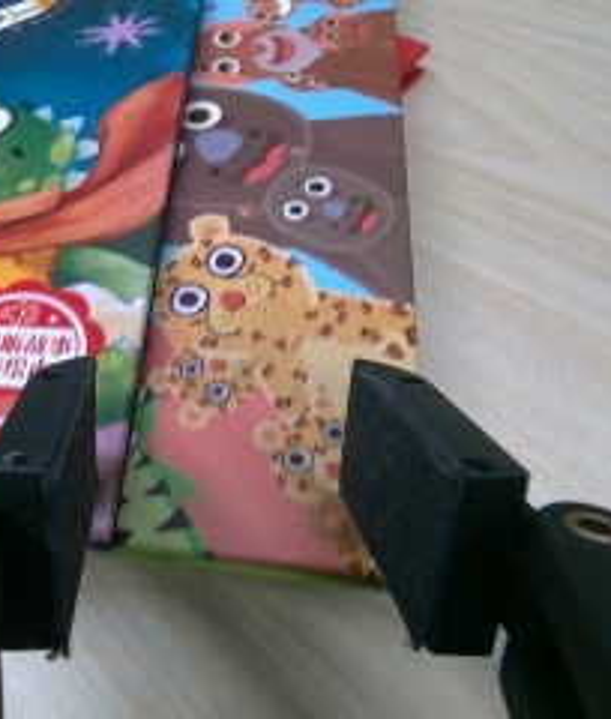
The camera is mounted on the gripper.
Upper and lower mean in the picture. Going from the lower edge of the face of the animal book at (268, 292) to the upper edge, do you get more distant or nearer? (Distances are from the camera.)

more distant

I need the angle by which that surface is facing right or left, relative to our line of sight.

3 deg right

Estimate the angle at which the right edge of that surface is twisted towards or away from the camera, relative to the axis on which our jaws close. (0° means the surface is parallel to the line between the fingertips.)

6 deg towards

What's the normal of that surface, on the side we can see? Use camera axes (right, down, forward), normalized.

[0.09, -0.54, -0.83]

